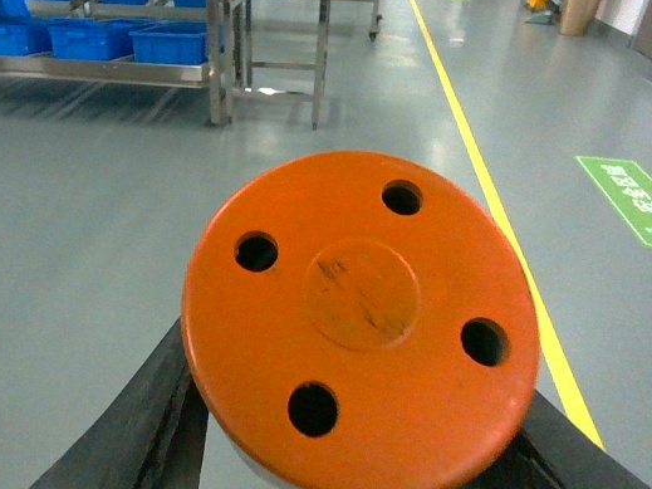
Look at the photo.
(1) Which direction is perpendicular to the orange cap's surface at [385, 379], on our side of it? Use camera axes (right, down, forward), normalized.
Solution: (0.09, -0.13, -0.99)
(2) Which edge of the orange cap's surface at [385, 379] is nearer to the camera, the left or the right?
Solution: Left
